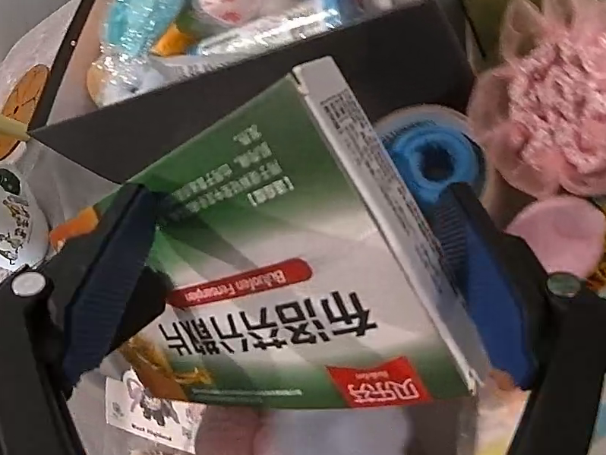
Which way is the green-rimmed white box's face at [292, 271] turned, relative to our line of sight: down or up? Down.
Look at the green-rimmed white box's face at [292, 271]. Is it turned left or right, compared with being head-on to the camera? Left.
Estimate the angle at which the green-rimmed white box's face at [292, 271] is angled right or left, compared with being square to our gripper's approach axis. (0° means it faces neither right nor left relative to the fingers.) Left by 29°.
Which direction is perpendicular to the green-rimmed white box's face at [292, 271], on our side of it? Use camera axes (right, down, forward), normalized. [-0.47, 0.40, -0.78]
